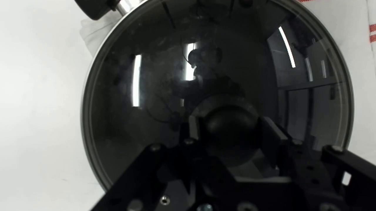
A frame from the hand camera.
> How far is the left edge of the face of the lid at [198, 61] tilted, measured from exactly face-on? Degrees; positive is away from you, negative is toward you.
-3
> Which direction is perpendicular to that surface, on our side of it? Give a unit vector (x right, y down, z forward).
[0.00, 0.16, -0.99]
